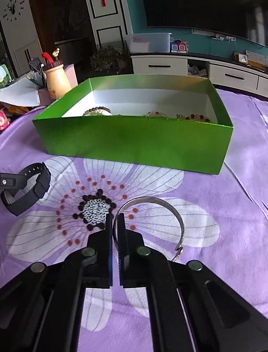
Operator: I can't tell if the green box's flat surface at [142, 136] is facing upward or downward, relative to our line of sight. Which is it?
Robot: Down.
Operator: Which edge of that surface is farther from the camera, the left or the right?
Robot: Left.
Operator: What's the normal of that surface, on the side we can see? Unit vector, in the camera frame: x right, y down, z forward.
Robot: [-0.26, 0.74, -0.62]
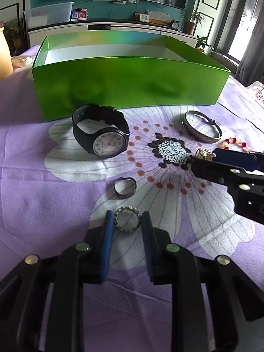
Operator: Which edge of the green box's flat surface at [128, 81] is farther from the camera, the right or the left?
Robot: Right.
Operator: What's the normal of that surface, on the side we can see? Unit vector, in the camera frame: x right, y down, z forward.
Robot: [0.34, 0.84, -0.43]
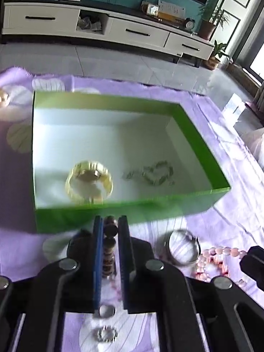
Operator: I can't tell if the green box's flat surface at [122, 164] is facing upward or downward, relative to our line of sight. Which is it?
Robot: Up.
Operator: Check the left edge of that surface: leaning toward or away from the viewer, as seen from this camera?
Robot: Toward.
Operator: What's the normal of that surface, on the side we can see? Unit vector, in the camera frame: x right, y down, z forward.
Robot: [0.33, -0.58, -0.74]
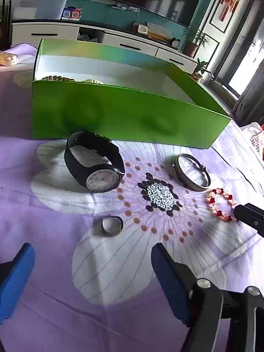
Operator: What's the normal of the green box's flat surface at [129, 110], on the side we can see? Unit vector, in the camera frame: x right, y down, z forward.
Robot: [0.28, 0.82, -0.51]
